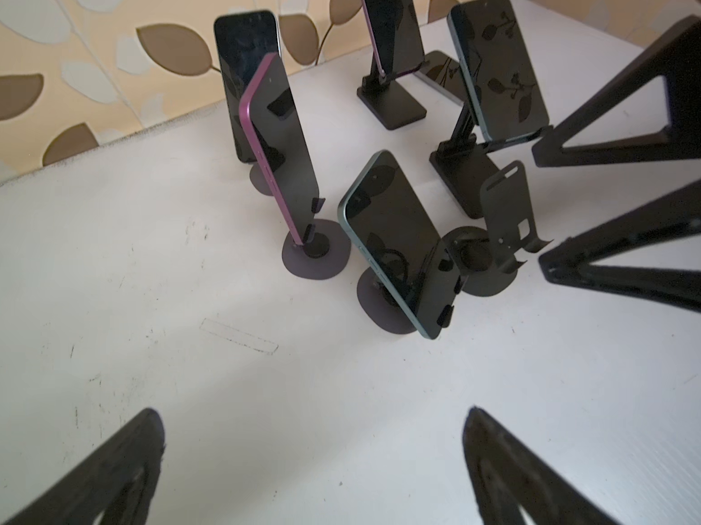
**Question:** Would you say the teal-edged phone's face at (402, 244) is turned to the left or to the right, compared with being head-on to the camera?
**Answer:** to the right

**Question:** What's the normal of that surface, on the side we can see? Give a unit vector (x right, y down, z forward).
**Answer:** (0.68, 0.01, -0.74)

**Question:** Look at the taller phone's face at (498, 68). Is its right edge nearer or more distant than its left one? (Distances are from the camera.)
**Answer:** more distant

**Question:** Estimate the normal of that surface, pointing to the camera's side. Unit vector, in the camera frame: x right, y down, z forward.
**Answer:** (0.17, -0.05, -0.98)

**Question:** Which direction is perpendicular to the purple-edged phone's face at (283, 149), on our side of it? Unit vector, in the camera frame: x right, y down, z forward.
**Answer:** (0.98, 0.07, -0.20)

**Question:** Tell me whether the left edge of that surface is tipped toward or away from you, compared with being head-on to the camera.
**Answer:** toward me

